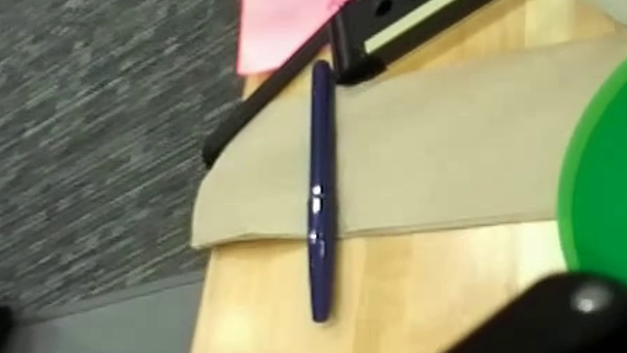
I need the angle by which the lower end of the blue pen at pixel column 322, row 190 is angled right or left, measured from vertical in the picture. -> left by 1°
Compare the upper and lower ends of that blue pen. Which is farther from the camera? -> the upper end
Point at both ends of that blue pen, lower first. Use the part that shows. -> column 320, row 321 and column 323, row 60
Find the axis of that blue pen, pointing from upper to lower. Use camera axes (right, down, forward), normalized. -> x=-0.01, y=0.83, z=-0.56
